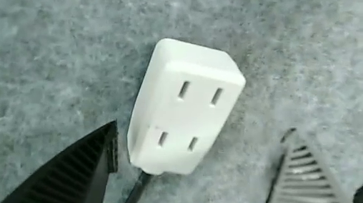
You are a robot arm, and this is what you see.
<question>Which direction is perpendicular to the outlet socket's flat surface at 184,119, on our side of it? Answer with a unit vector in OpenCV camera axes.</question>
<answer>[0.18, 0.56, -0.81]</answer>
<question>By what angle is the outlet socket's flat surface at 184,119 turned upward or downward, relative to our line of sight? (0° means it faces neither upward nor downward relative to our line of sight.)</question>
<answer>38 degrees down</answer>
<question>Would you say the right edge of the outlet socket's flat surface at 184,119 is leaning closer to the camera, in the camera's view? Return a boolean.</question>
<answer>false</answer>
